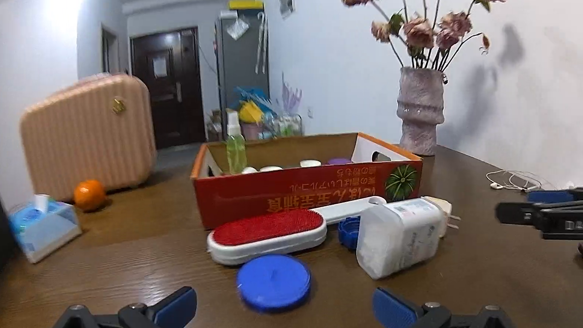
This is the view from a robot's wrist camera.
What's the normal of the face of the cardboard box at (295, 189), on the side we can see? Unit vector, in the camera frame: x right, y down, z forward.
x=0.24, y=0.29, z=-0.93

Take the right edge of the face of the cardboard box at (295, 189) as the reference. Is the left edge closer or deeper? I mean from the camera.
Closer

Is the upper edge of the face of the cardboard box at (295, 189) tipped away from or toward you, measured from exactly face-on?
Toward

